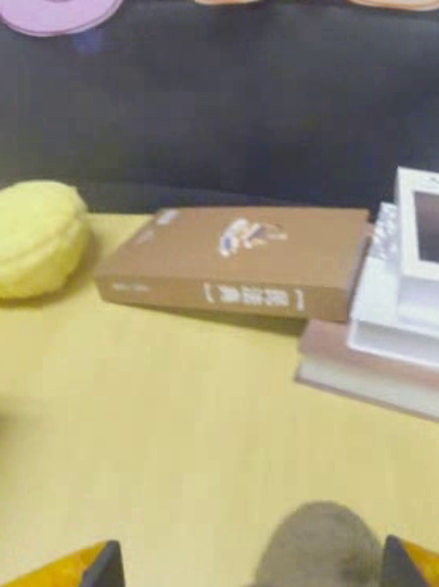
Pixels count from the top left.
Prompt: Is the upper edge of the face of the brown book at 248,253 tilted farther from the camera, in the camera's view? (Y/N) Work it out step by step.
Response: Normal (right, down, forward): x=-0.17, y=-0.81, z=-0.56
Result: Y

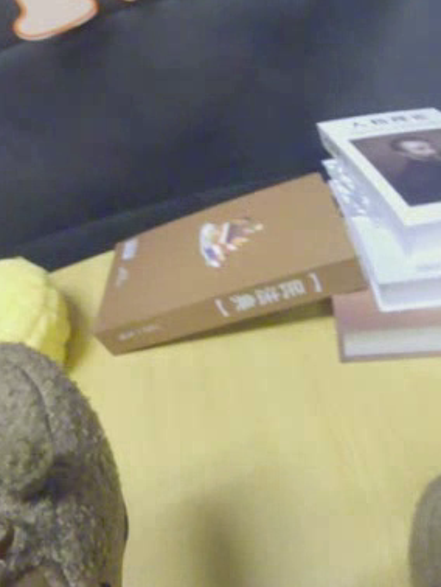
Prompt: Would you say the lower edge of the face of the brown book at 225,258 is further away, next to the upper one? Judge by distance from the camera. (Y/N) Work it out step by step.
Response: Normal (right, down, forward): x=-0.40, y=-0.69, z=-0.60
Result: N

